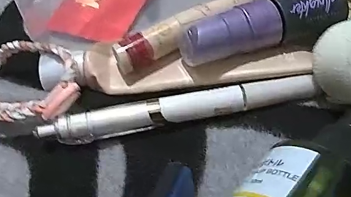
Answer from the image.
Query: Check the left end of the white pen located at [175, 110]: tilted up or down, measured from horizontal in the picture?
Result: down
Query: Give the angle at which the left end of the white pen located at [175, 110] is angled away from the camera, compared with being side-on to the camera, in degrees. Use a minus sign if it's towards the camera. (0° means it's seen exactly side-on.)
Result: -2
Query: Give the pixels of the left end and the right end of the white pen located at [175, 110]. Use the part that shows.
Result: [34, 135] and [318, 82]
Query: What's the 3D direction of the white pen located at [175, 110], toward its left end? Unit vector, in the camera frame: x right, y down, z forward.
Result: x=-0.98, y=0.18, z=-0.03
